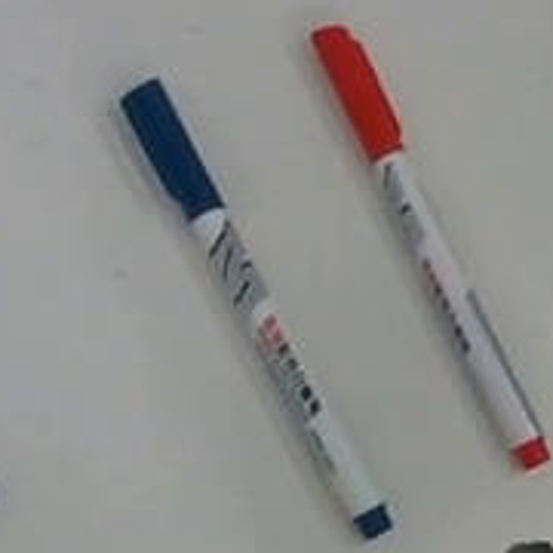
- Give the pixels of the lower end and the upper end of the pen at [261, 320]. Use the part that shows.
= [378, 536] and [136, 86]
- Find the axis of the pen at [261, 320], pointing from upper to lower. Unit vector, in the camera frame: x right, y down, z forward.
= (0.44, 0.87, -0.23)
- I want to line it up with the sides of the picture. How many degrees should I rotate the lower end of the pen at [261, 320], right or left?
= turn it left by 28 degrees
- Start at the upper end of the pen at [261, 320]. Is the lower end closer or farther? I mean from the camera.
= closer
